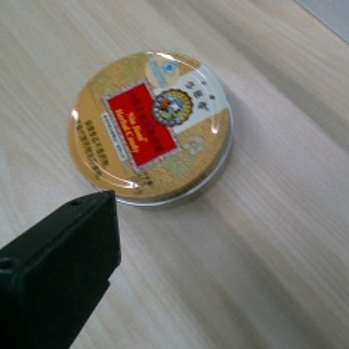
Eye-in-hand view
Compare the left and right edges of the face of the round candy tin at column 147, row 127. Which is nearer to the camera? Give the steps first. Normal (right, down, forward): (-0.24, -0.31, -0.92)
Result: the right edge
